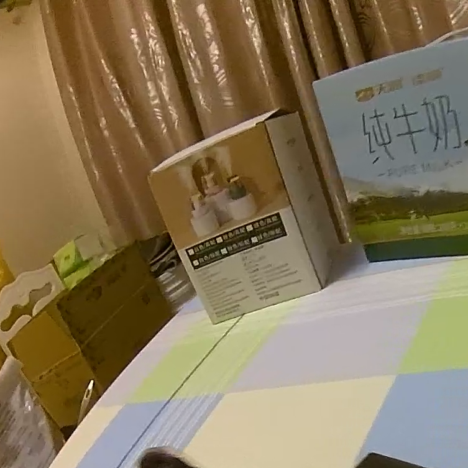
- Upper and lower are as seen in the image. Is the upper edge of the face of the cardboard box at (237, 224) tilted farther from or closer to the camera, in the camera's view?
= Closer.
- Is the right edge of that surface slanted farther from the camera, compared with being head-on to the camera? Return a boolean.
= False
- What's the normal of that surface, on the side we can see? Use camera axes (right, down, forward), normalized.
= [-0.34, 0.31, -0.89]
